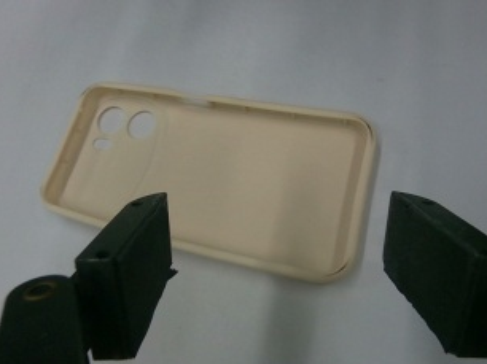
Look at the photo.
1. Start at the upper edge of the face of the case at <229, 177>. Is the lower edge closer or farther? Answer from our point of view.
Closer
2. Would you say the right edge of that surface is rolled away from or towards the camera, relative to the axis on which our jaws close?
Towards
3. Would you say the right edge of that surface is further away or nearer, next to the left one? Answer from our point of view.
Nearer
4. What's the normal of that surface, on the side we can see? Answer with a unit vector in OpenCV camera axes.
x=-0.23, y=-0.32, z=-0.92
